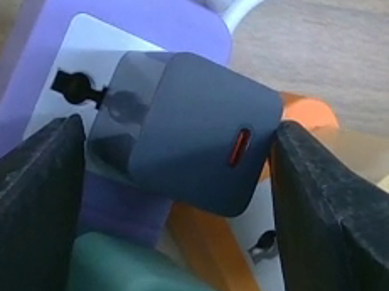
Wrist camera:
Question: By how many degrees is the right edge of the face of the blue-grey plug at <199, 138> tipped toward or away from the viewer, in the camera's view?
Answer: away from the viewer by 23 deg

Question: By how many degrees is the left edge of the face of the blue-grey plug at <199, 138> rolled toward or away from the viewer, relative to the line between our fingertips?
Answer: toward the viewer by 23 deg

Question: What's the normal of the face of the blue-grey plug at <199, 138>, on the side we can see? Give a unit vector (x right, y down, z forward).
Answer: [0.37, 0.19, -0.91]

